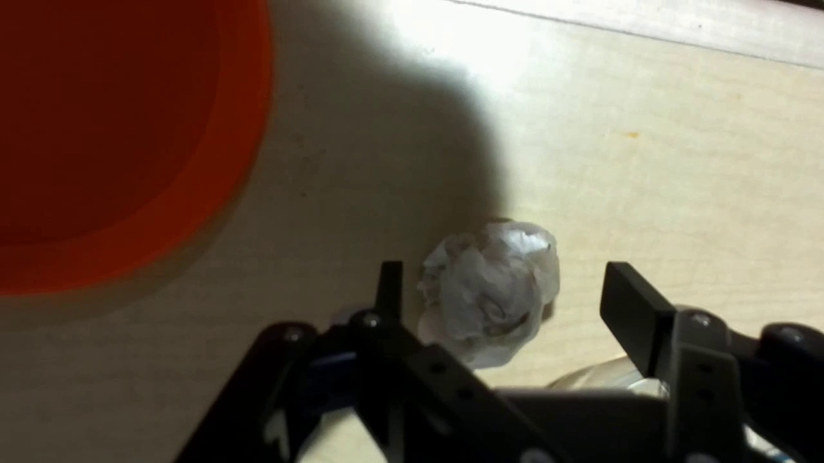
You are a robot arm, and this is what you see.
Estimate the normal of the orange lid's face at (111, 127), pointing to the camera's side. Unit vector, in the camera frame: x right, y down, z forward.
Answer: x=0.17, y=0.26, z=-0.95
